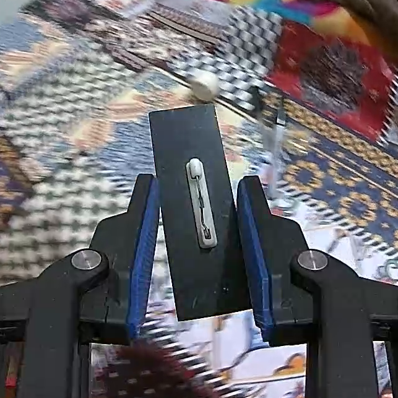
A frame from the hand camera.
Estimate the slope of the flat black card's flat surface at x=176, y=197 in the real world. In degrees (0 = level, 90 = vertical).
15 degrees
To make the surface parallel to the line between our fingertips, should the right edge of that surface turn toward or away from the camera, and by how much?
turn it 1 degree away from the camera
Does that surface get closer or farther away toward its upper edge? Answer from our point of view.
farther away
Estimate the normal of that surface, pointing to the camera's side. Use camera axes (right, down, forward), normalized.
[-0.01, -0.29, -0.96]
